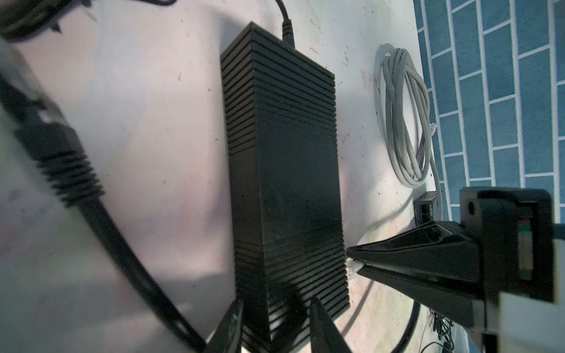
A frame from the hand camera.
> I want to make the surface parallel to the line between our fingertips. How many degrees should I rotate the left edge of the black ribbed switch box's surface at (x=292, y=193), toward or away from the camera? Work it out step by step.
Normal (right, down, forward): [0.67, -0.11, -0.74]
Line between the fingertips: [1.00, 0.00, 0.05]
Result: Turn it away from the camera by 39 deg.
